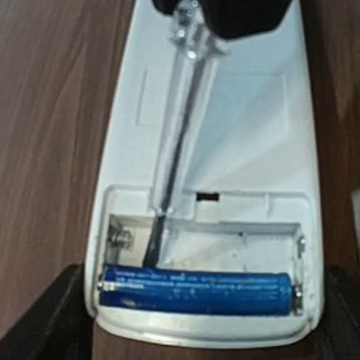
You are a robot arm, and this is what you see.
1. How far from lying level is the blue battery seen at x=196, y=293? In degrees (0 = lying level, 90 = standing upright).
36°
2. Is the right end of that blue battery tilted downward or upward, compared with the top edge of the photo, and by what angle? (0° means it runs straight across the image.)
3° down
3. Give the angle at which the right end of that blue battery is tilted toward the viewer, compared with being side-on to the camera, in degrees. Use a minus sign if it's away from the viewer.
0
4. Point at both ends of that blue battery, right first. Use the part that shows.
x=293, y=295 and x=100, y=285
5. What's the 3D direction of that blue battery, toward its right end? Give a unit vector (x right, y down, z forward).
x=1.00, y=0.06, z=-0.06
